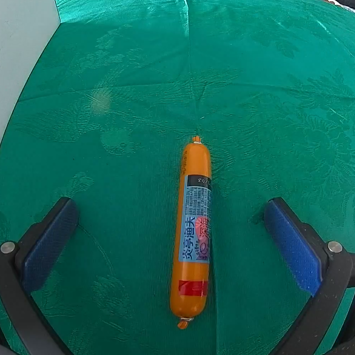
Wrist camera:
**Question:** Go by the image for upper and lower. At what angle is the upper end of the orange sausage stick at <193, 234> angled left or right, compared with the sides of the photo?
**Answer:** right by 3°

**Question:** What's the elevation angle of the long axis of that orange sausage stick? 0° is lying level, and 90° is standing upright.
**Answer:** 1°

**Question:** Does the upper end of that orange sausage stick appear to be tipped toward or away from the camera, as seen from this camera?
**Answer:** away

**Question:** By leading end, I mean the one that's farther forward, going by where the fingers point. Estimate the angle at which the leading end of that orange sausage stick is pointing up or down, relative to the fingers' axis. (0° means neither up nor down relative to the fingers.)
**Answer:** up by 39°

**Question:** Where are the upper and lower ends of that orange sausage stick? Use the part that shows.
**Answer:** <196, 136> and <186, 329>

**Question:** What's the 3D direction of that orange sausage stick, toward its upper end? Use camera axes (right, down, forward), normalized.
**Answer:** (0.07, -0.90, 0.43)

